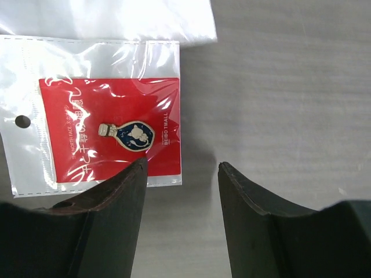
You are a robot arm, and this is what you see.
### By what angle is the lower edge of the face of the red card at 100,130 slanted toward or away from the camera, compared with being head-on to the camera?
Away from the camera by 7 degrees.

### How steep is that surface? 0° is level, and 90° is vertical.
3 degrees.

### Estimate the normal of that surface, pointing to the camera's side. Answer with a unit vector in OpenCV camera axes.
x=0.15, y=0.16, z=-0.98

